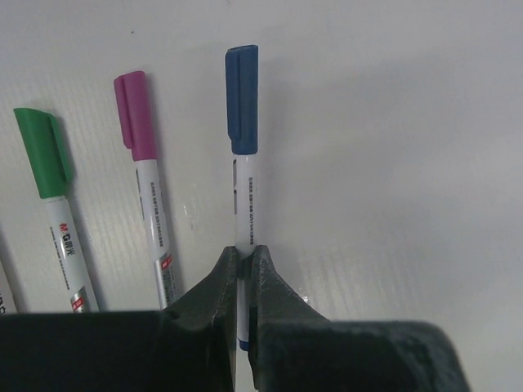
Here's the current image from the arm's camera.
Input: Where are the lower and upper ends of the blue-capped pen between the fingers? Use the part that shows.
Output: (x=244, y=349) and (x=243, y=45)
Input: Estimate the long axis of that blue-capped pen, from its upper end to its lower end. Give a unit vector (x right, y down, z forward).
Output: (-0.01, 0.96, 0.28)
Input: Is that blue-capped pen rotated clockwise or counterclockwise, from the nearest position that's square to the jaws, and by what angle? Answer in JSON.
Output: {"direction": "CW", "degrees": 1}
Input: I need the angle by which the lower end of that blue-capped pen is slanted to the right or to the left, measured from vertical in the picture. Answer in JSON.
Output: {"direction": "none", "degrees": 0}
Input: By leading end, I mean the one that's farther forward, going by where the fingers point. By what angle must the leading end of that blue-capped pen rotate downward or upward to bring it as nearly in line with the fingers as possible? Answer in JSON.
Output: {"turn": "down", "degrees": 59}
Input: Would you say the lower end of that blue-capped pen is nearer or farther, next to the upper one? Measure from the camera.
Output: Farther
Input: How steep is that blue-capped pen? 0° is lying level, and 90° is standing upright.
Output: 13°
